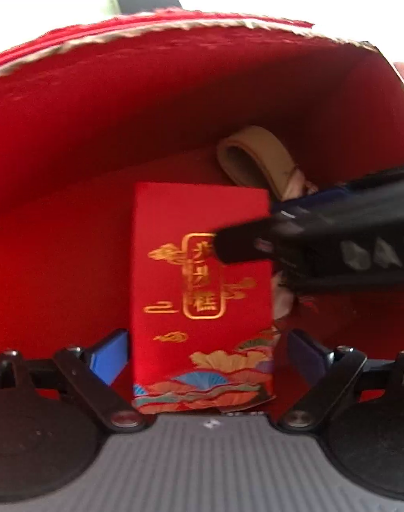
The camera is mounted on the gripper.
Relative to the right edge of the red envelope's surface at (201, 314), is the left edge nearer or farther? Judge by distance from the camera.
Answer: Nearer.
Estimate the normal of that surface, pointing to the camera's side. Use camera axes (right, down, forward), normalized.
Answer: x=0.24, y=-0.16, z=-0.96
